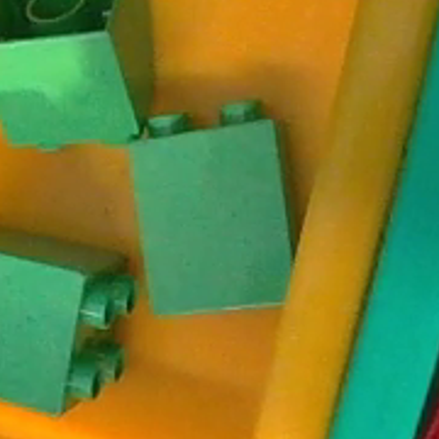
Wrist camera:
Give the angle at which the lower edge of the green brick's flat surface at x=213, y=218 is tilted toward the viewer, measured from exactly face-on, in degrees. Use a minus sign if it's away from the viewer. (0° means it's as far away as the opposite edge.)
-4
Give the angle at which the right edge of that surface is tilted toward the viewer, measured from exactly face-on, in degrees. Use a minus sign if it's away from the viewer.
13
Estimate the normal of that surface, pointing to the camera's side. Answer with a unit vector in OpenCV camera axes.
x=-0.22, y=0.07, z=-0.97
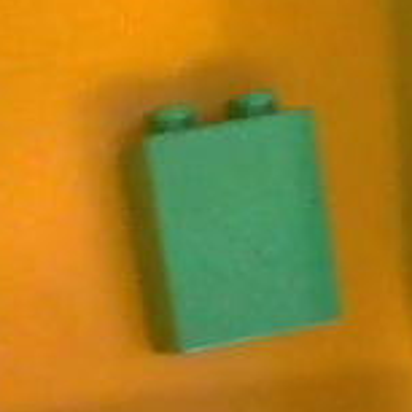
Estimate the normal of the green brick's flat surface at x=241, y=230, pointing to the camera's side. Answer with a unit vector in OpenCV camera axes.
x=0.34, y=-0.12, z=-0.93
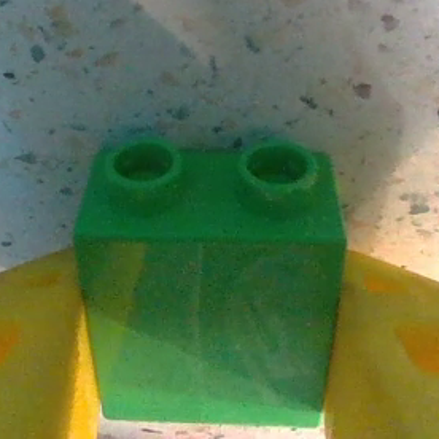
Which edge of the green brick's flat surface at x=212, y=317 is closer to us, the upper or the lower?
upper
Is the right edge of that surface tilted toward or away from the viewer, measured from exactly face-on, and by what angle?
1 deg toward
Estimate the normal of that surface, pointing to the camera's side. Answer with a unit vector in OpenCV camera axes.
x=0.00, y=0.66, z=-0.75
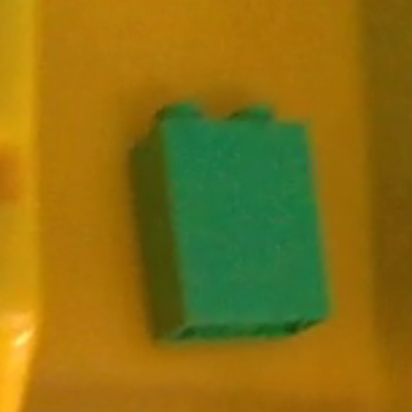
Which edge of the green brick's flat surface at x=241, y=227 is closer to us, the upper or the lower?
lower
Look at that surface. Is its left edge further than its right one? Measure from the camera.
no
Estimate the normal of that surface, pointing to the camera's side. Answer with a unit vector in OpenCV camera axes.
x=0.42, y=-0.36, z=-0.84
